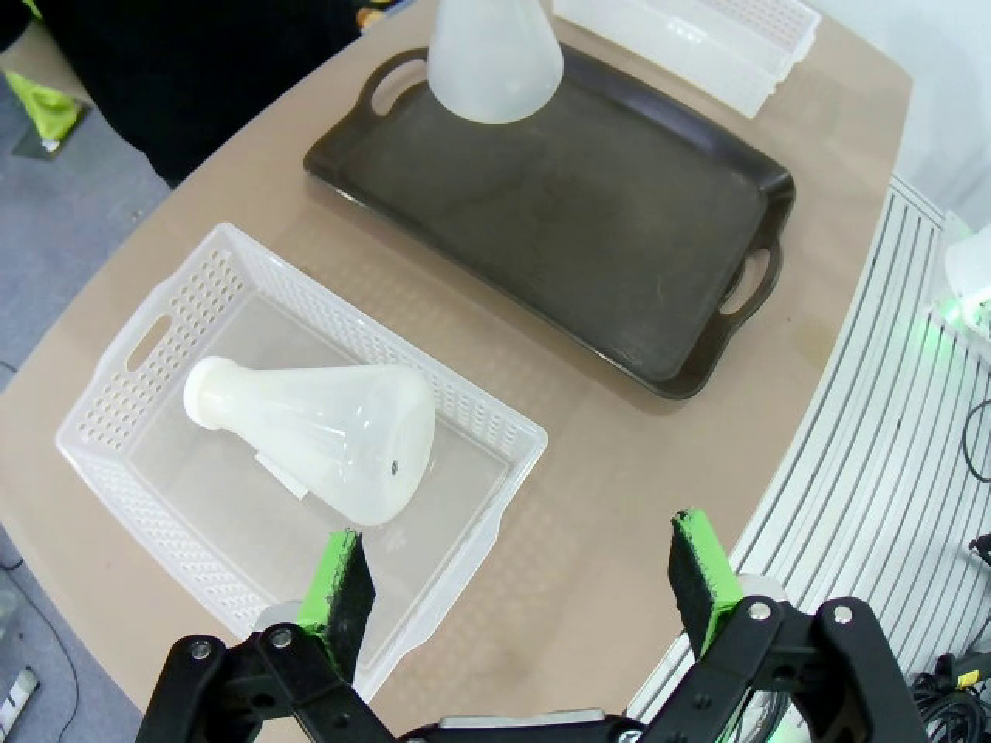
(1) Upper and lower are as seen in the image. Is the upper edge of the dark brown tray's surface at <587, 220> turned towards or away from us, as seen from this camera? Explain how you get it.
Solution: Normal (right, down, forward): (0.03, -0.33, -0.95)
Result: away
